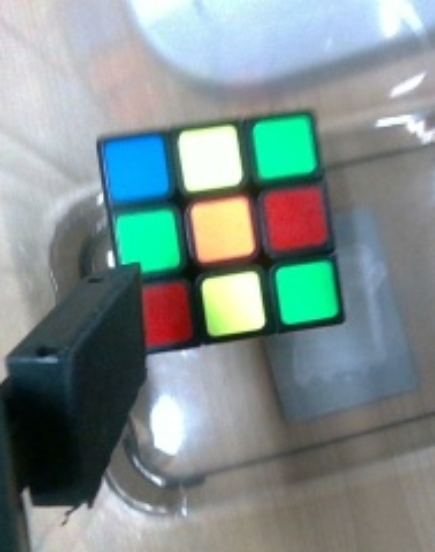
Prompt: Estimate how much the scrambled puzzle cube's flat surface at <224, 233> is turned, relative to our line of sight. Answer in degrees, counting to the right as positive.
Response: -4

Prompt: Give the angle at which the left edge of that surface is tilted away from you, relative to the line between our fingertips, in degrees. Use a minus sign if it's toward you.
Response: 1

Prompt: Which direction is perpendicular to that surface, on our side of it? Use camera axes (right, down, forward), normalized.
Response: [-0.09, 0.02, -1.00]

